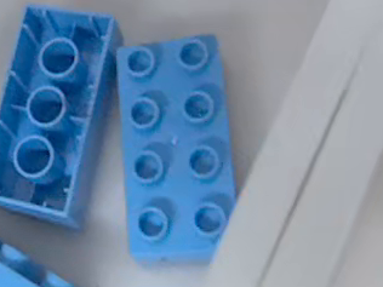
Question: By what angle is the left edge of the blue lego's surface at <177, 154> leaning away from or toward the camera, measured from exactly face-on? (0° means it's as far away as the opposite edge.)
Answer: 4° away.

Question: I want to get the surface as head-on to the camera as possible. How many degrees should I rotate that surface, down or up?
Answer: Turn it 14° down.

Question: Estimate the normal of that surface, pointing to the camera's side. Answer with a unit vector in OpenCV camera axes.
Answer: [-0.05, -0.25, -0.97]

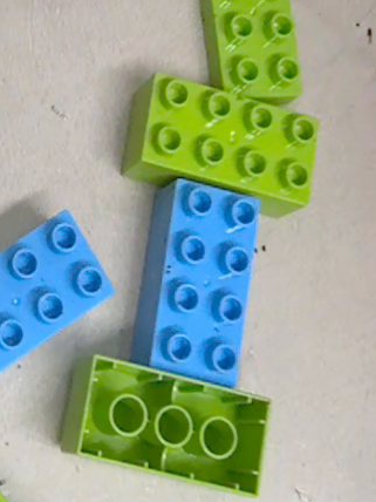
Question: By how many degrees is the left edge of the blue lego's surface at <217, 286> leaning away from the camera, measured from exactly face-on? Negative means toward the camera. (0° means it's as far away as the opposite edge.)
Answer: -27

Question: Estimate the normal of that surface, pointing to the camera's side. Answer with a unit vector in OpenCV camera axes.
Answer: [0.42, -0.19, -0.89]

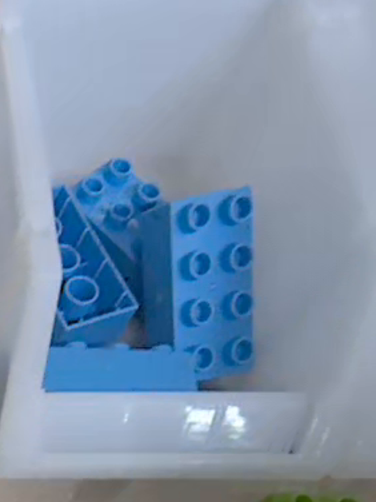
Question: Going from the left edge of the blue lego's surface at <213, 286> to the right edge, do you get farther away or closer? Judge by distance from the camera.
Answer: Farther away.

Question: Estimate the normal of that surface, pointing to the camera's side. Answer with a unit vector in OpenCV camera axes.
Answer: [0.52, -0.16, -0.84]

